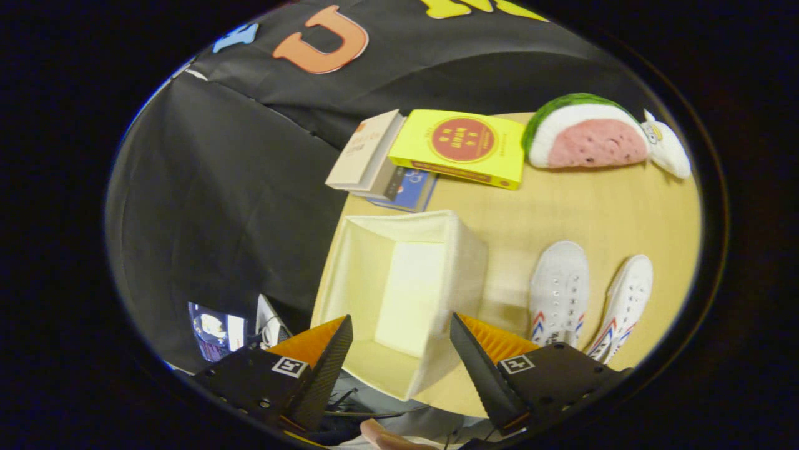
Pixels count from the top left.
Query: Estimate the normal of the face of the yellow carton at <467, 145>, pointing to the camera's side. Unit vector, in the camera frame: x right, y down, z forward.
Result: (-0.34, -0.22, -0.91)
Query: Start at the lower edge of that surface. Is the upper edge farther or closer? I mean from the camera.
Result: farther
